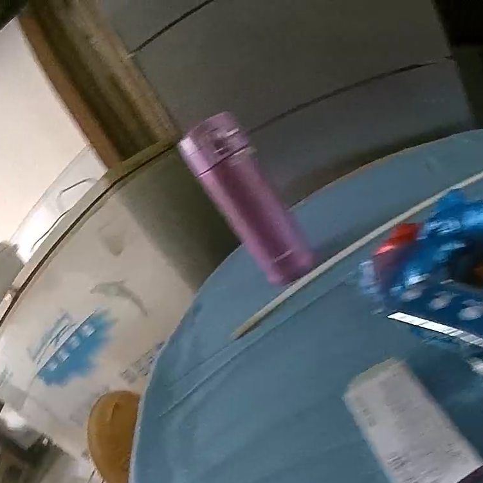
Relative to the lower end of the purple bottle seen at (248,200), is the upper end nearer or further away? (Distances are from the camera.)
Nearer.
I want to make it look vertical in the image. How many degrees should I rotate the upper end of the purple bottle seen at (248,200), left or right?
Turn it right by 33°.
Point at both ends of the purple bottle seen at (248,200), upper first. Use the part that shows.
(199,123) and (298,278)
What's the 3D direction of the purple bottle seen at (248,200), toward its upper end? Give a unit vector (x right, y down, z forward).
[-0.56, -0.78, -0.29]
